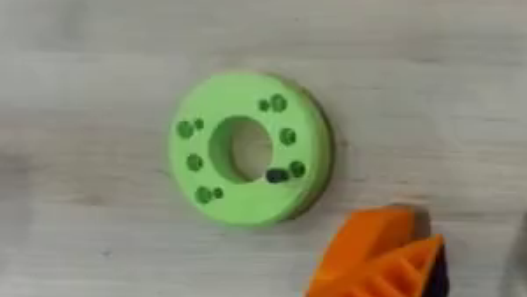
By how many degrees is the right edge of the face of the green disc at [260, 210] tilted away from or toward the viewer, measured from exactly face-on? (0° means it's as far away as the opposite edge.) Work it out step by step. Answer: Normal (right, down, forward): [-0.50, -0.04, -0.87]
Result: Toward by 30°
